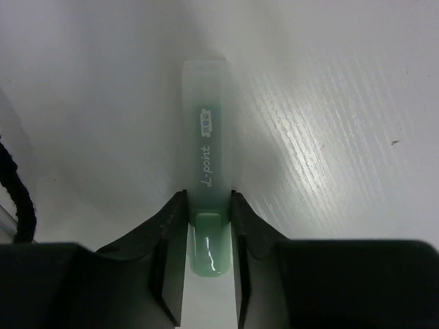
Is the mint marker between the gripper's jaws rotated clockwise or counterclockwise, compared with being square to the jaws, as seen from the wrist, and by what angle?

CCW by 1°

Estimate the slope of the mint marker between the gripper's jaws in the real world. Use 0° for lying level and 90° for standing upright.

3°

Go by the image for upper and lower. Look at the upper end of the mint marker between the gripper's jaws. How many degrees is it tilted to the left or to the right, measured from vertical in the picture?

Left by 2°

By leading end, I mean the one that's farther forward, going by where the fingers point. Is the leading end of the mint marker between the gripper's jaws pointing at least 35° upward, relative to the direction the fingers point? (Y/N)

Y

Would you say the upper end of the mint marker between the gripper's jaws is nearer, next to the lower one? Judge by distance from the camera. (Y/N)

Y

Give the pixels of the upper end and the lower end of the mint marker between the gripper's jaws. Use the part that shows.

<204, 61> and <211, 276>

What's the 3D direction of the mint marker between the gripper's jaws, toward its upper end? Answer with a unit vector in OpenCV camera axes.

x=-0.02, y=-0.96, z=-0.28

